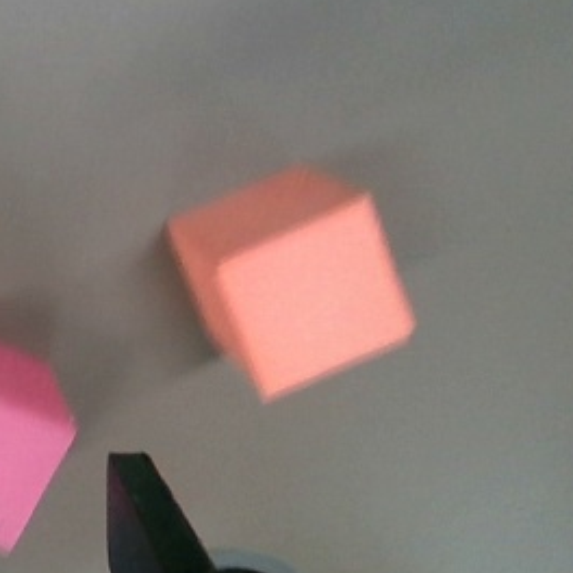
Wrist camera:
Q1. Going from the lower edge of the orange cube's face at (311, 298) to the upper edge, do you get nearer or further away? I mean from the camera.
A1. Nearer

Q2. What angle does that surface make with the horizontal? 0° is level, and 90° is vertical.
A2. 1°

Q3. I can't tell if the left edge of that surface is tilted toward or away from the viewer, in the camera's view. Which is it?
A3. Toward the viewer

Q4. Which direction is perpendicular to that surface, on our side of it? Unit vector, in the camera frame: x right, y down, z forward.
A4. [0.41, 0.35, -0.84]

